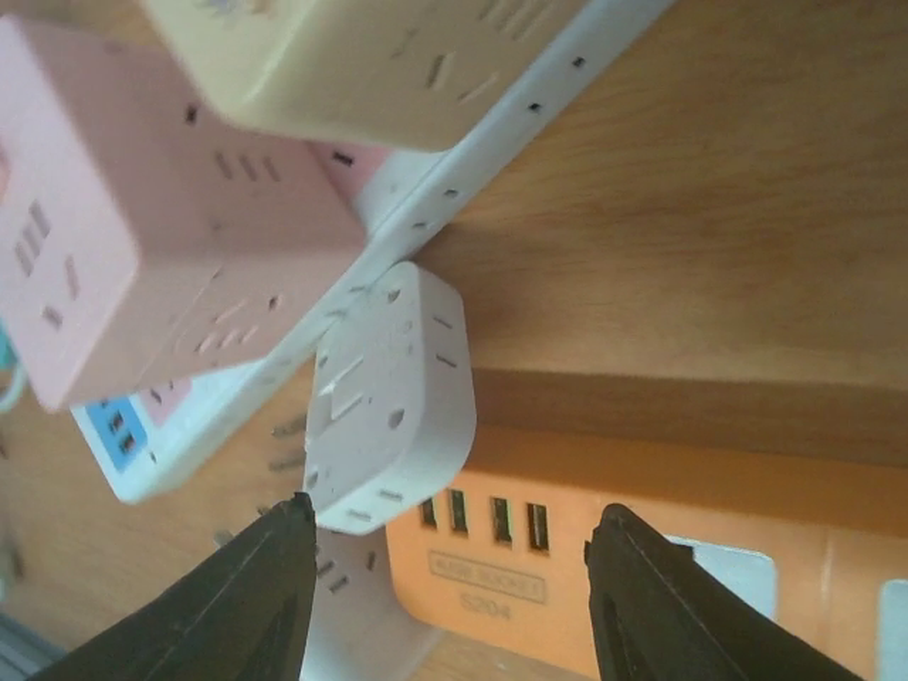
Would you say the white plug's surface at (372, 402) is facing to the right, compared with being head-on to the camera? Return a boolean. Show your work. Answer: Normal (right, down, forward): [-0.74, -0.38, -0.56]
Result: false
